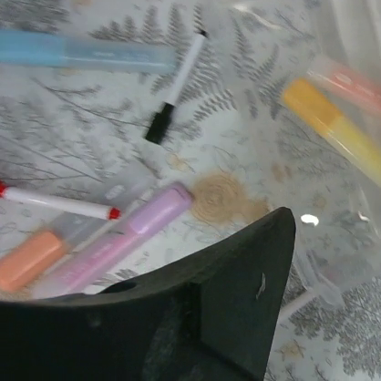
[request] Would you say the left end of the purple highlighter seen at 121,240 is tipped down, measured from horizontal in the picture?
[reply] yep
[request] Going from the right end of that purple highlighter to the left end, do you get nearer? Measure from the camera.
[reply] nope
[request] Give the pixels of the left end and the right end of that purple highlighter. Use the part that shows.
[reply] 40,302 and 187,190
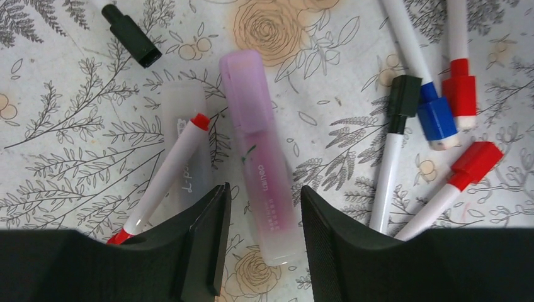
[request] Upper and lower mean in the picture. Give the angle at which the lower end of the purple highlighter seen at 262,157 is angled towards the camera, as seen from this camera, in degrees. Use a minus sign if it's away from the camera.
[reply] -8
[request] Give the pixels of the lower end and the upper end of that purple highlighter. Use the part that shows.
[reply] 283,263 and 240,51
